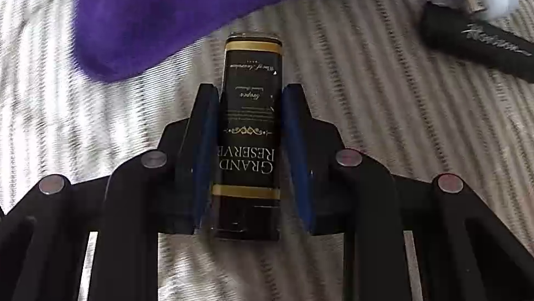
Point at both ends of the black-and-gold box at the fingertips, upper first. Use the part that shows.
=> column 254, row 34 and column 244, row 240
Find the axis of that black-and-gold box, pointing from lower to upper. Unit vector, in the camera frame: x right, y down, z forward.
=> [0.03, -1.00, 0.07]
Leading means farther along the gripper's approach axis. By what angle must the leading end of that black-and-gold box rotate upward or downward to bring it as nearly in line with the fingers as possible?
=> turn it 47 deg down
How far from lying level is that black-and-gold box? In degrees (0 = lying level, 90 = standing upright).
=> 5 deg
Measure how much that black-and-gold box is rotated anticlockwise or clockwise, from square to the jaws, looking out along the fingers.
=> 4 deg clockwise
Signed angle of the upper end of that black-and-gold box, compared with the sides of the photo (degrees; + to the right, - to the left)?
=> 3
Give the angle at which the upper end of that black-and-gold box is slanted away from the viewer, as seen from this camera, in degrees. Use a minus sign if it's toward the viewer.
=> 6
